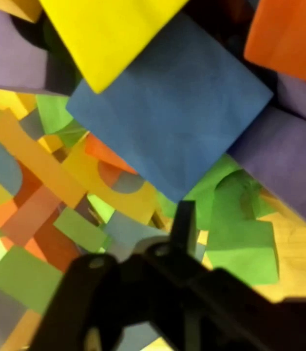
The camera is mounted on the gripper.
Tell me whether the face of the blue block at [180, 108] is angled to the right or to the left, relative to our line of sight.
Left.
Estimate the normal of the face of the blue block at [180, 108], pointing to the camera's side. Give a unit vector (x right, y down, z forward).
[-0.28, 0.24, -0.93]
